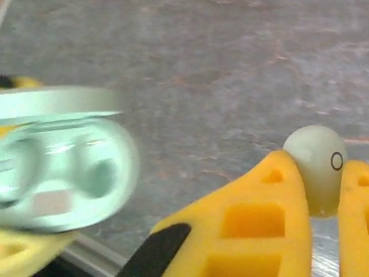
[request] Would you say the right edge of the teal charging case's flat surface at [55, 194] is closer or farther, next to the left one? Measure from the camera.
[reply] Closer.
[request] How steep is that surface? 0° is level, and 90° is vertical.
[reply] 22°.
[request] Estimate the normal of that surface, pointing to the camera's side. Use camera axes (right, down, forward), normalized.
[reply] (-0.27, -0.04, -0.96)
